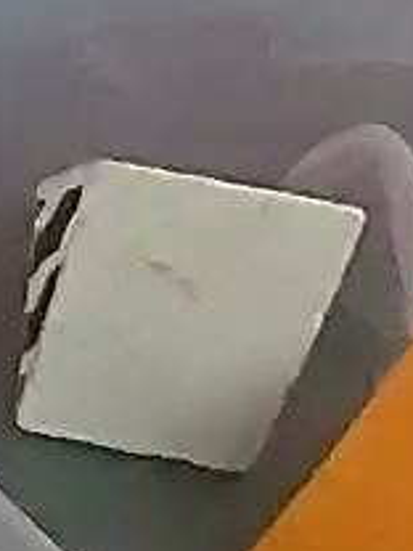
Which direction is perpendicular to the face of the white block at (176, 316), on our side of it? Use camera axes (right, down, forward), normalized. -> [-0.01, 0.67, -0.75]
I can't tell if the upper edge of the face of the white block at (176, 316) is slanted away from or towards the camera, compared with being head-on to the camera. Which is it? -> Towards the camera.
